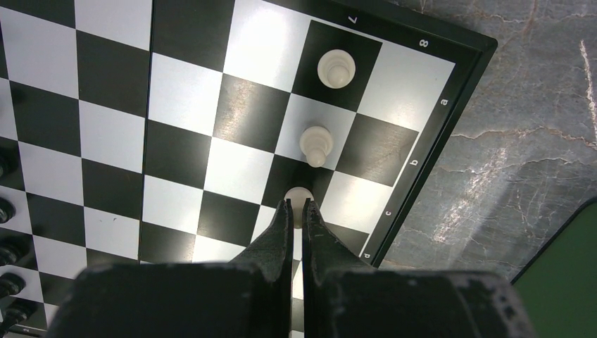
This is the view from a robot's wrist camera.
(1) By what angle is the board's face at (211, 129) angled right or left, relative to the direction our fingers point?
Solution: 3 deg left.
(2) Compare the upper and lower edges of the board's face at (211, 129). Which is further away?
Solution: Lower.
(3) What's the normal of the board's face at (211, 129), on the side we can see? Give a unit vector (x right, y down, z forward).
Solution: (-0.05, 0.44, -0.90)
